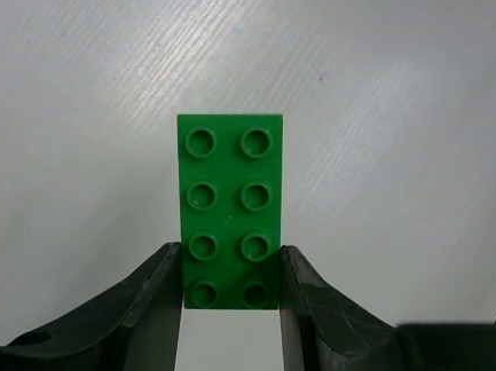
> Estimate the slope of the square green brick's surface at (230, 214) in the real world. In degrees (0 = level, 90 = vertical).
16°
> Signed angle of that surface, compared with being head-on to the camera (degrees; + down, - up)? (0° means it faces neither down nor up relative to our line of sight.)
11
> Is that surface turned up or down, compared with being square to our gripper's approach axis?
up
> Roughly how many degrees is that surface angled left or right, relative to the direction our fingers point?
right by 1°
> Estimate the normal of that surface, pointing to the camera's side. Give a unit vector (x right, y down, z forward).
x=0.01, y=0.13, z=-0.99
